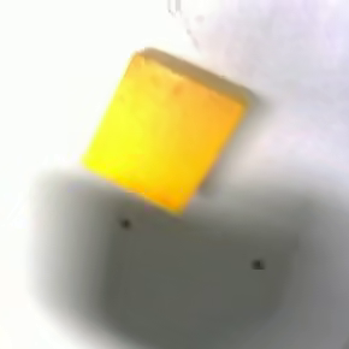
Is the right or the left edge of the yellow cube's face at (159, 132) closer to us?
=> the right edge
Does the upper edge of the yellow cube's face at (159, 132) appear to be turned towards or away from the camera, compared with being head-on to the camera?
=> towards the camera
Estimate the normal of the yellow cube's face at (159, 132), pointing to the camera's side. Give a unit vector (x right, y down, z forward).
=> x=-0.14, y=0.23, z=-0.96
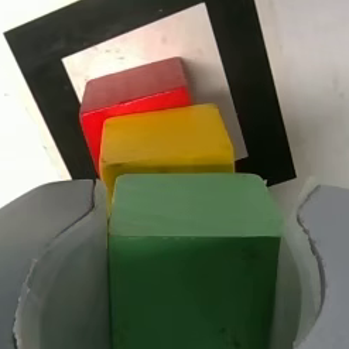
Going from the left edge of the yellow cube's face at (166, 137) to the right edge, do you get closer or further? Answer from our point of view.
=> closer
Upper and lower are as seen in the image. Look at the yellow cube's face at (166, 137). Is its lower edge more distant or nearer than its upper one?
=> nearer
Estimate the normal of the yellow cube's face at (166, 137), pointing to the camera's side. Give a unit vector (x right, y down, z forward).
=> x=-0.07, y=-0.88, z=-0.47
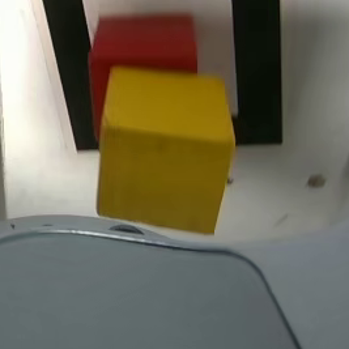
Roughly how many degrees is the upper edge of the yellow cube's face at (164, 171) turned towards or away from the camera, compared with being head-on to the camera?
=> towards the camera by 38°
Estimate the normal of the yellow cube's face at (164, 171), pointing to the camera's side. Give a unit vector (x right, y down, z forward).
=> x=0.00, y=0.62, z=-0.78
